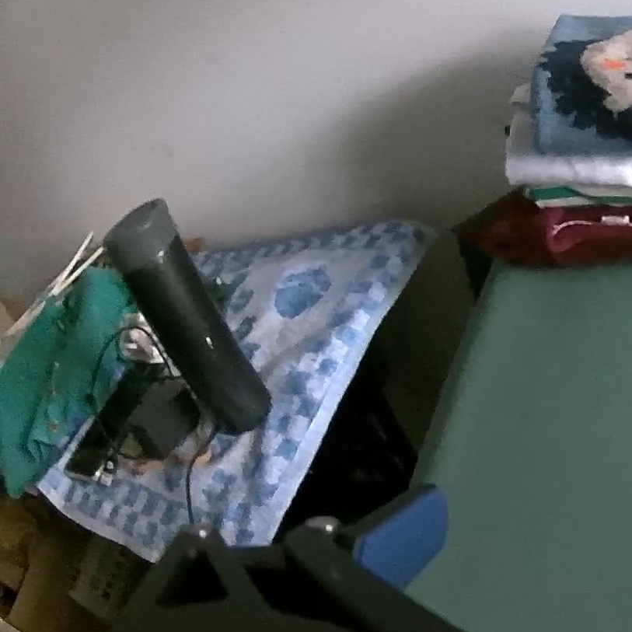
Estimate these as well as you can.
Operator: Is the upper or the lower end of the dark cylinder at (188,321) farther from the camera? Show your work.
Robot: Ends: lower (248,431); upper (139,206)
Axis, upper to lower (right, down, forward): (0.34, 0.80, 0.49)
Result: Lower
